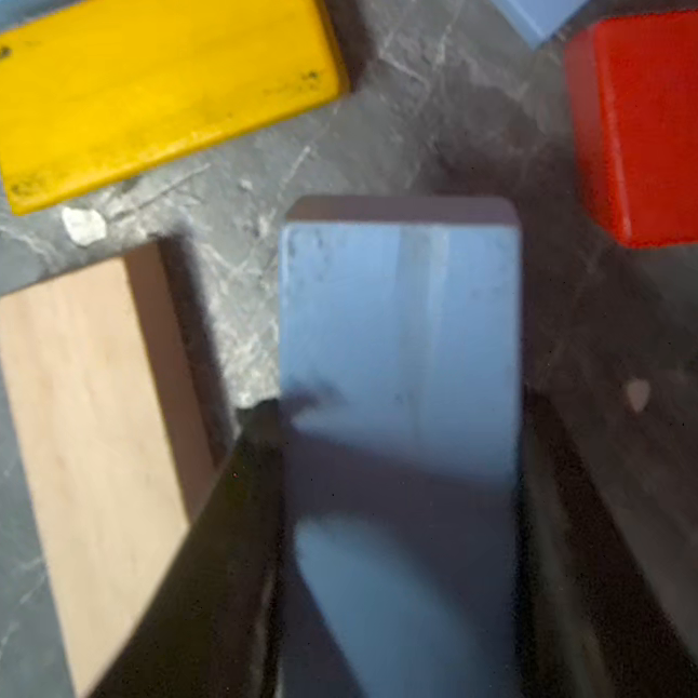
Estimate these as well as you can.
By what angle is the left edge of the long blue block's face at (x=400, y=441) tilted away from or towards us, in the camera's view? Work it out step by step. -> Normal (right, down, forward): (-0.09, 0.30, -0.95)
Result: Away by 1 deg
